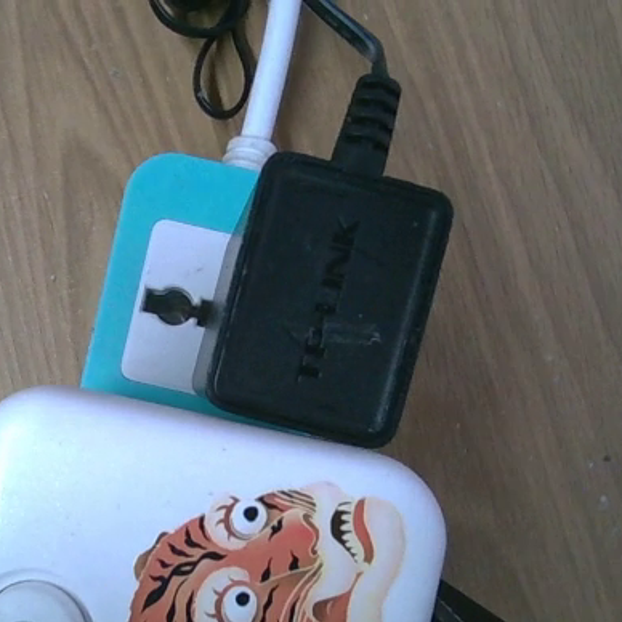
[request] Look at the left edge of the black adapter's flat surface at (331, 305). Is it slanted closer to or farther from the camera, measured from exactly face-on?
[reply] closer to the camera
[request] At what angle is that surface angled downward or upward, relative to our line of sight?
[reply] 7° upward
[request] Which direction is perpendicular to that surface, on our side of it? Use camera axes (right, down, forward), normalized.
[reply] [0.16, -0.11, -0.98]
